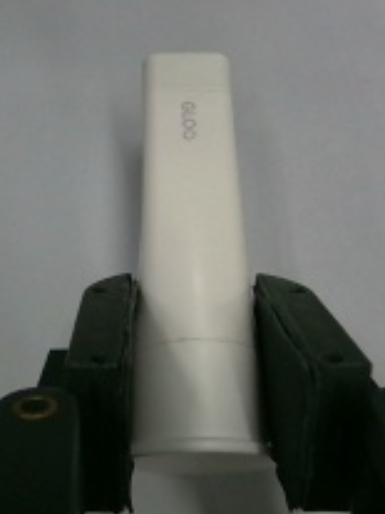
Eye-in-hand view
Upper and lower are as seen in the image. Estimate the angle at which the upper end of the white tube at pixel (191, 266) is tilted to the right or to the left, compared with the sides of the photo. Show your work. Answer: Ends: upper (186, 54); lower (195, 473)
Result: 1 degree to the left
